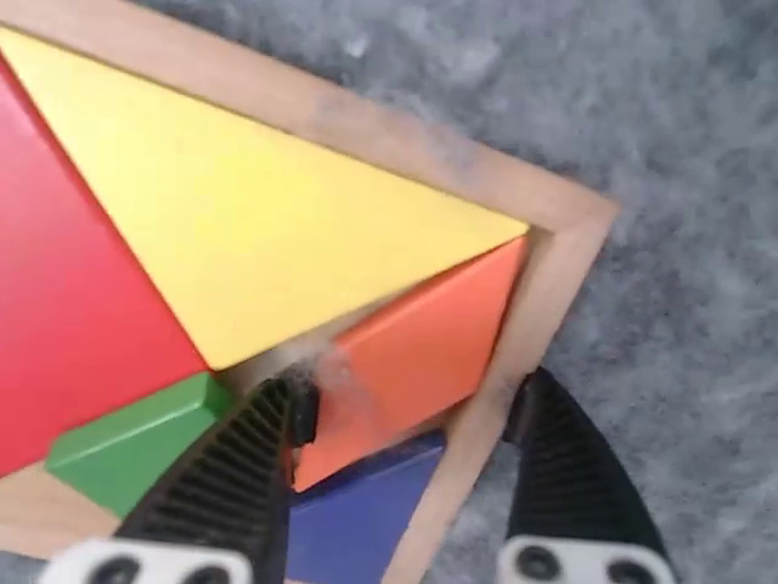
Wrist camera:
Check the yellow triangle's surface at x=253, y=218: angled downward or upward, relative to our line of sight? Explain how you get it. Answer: Normal (right, down, forward): [0.06, 0.41, -0.91]
Result: down
